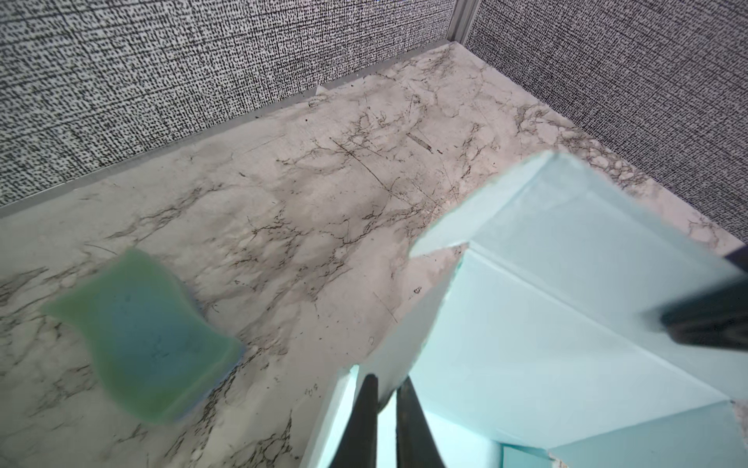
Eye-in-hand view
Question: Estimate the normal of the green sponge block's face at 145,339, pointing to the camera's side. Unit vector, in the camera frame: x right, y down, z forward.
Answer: x=0.16, y=-0.52, z=-0.84

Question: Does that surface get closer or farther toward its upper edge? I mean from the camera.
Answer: farther

